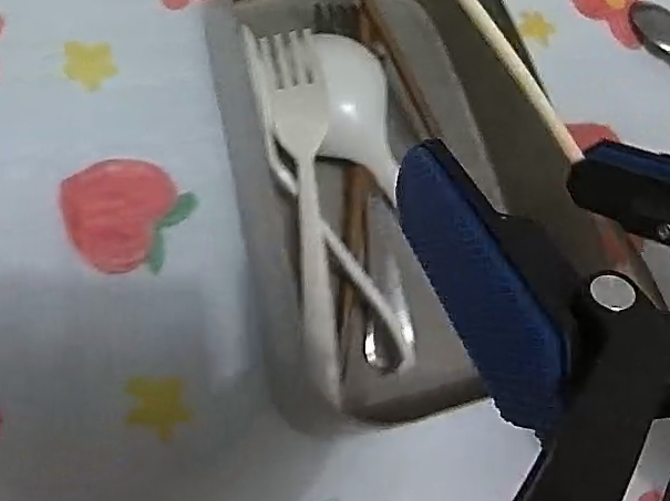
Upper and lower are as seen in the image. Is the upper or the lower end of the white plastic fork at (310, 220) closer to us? lower
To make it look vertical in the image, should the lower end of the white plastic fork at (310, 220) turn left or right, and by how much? turn it left by 5°
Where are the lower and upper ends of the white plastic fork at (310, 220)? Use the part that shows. (321, 406) and (290, 32)
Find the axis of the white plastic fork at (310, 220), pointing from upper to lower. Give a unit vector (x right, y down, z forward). (0.11, 0.98, -0.19)
